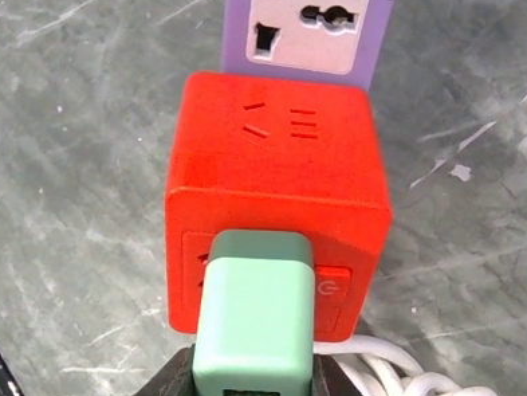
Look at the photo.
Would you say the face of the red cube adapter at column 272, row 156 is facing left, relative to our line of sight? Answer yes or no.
no
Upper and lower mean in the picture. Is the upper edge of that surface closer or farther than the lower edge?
farther
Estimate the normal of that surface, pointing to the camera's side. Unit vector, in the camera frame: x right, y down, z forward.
(0.09, -0.75, -0.65)
